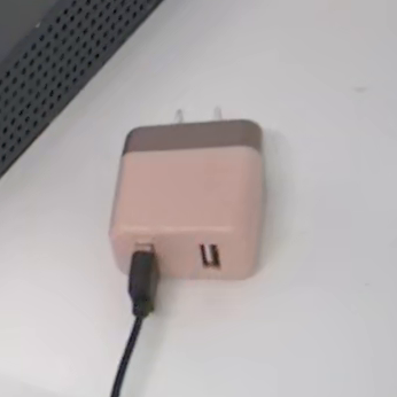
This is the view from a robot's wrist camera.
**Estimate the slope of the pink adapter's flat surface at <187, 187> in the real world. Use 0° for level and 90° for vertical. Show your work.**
Normal (right, down, forward): x=-0.08, y=-0.61, z=-0.79
Up: x=-0.10, y=-0.67, z=-0.73
Result: 5 degrees

